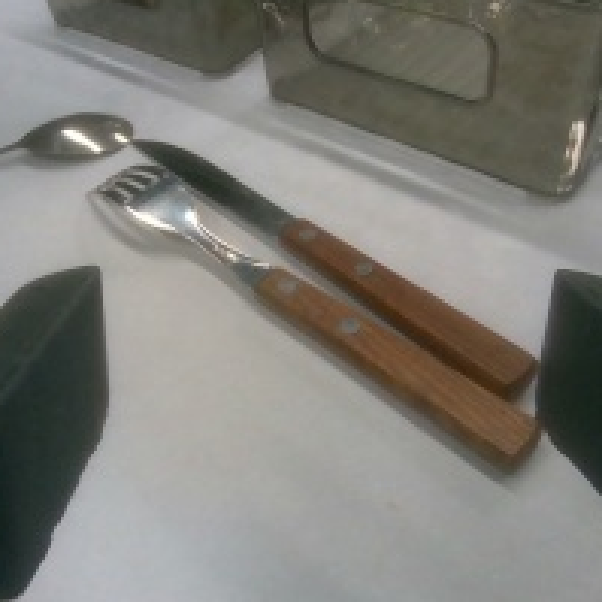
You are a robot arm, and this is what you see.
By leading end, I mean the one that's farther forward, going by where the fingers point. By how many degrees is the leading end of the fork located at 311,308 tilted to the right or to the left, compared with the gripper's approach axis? Left by 44 degrees.
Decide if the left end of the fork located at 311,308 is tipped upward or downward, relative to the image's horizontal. Up.
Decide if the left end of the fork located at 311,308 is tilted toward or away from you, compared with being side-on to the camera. Away.
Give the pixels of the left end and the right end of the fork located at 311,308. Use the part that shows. 108,172 and 528,454
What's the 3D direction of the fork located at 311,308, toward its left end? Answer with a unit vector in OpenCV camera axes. x=-0.71, y=-0.47, z=0.52
